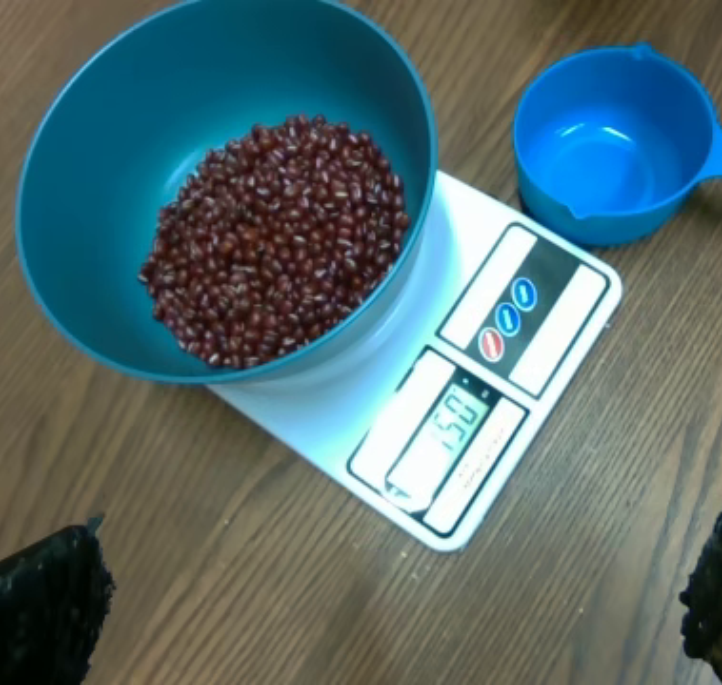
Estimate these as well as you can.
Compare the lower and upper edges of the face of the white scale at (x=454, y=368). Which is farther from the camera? upper
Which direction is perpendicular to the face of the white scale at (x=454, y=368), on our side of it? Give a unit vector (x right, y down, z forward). x=-0.16, y=-0.23, z=-0.96
